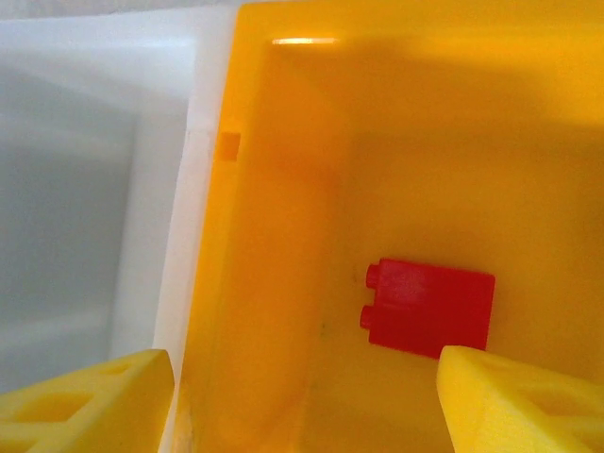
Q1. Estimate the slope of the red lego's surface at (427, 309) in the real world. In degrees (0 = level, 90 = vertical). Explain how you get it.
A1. Normal (right, down, forward): [-0.34, 0.00, -0.94]
Up: [-0.36, 0.03, -0.93]
Result: 2 deg.

